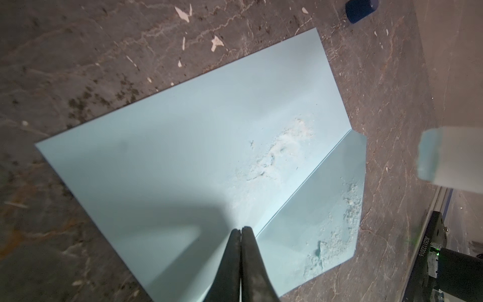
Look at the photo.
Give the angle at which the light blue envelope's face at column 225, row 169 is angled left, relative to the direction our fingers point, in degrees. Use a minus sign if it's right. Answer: -32
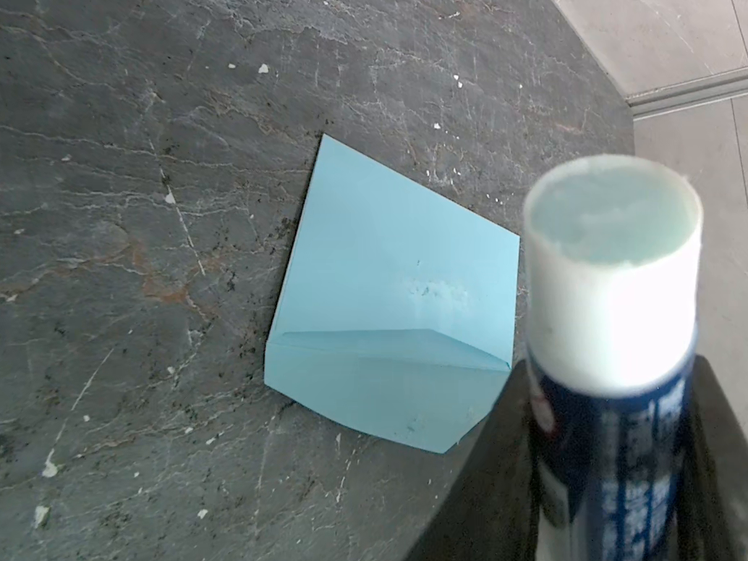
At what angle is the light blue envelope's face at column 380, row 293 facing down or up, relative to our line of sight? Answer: up by 6 deg
